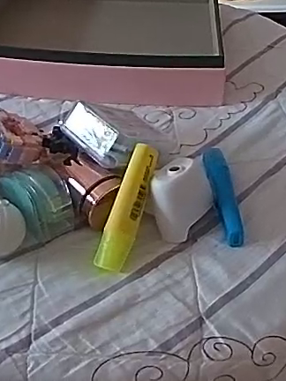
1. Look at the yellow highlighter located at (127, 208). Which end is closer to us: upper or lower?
lower
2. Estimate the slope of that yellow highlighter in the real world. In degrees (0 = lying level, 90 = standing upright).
30 deg
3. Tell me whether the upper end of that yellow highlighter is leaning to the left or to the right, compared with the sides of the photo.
right
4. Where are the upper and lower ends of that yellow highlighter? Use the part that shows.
(147, 144) and (107, 270)
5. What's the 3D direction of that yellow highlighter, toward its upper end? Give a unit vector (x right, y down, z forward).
[0.26, -0.95, 0.20]
